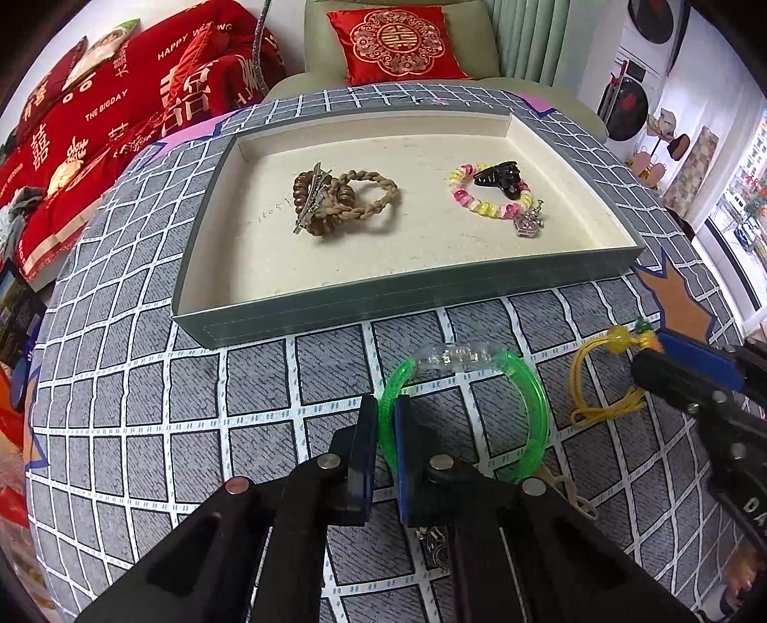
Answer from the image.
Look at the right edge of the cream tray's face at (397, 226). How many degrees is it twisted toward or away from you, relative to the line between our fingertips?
0°

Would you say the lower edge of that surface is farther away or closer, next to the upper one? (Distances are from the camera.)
Closer

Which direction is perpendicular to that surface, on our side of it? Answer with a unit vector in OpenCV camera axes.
(0.00, -0.52, -0.85)

